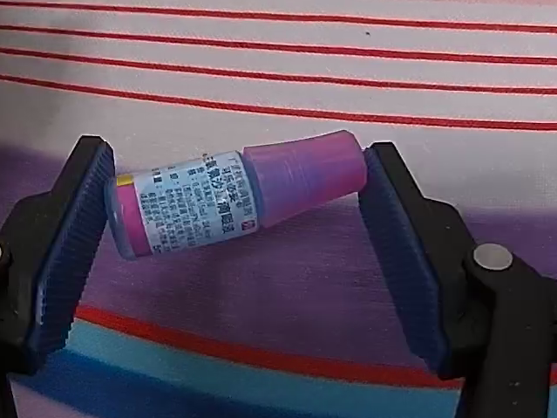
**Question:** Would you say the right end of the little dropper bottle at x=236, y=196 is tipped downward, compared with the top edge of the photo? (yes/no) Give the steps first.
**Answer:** Ends: right x=363, y=156; left x=108, y=229
Result: No.

